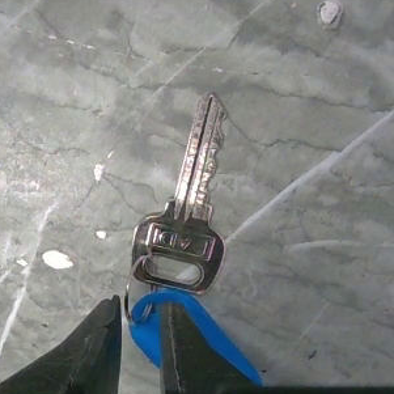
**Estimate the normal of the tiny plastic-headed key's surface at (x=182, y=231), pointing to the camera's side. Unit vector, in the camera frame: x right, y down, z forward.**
[-0.03, 0.21, -0.98]

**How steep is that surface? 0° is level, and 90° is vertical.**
4°.

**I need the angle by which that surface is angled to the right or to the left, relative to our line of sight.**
3° left.

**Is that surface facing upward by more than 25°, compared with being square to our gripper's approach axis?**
Yes.

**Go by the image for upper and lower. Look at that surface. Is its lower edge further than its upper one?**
Yes.

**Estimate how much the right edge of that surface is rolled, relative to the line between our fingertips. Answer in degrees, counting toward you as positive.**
5

